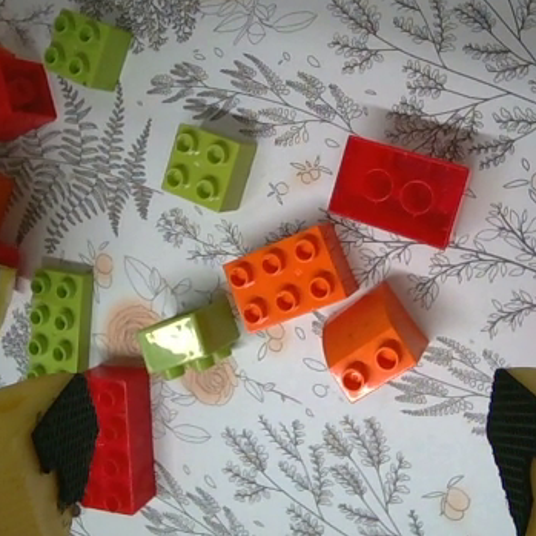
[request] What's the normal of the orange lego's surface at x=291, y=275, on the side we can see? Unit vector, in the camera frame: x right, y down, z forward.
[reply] x=-0.38, y=0.14, z=-0.91
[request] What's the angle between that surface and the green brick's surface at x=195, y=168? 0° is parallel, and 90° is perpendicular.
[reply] 1 deg
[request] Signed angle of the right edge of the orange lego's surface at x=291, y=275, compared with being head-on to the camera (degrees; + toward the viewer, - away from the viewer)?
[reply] 20
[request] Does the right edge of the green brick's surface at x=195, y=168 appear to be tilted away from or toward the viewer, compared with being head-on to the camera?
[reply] toward the viewer
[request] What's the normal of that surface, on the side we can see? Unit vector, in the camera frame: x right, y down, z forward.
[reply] x=-0.38, y=0.13, z=-0.91
